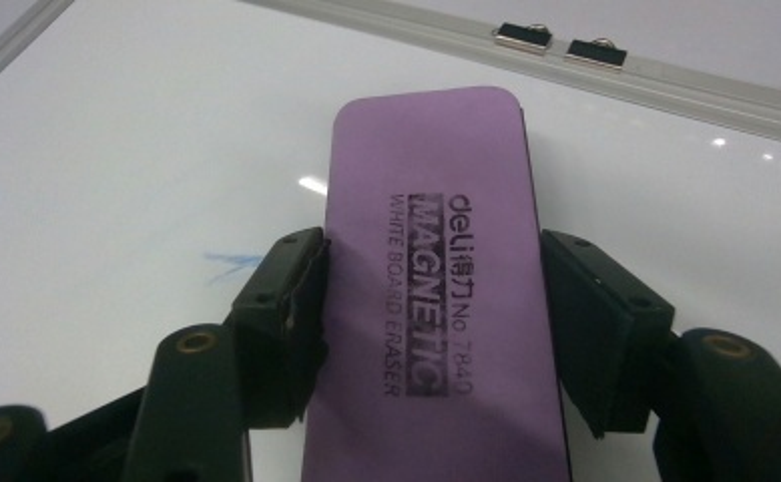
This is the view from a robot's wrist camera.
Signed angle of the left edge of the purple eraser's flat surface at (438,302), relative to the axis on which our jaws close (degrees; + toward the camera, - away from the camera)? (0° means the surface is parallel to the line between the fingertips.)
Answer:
-10
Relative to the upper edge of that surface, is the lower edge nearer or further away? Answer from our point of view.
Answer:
nearer
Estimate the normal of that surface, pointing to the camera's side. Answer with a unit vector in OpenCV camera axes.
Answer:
x=-0.15, y=-0.34, z=-0.93
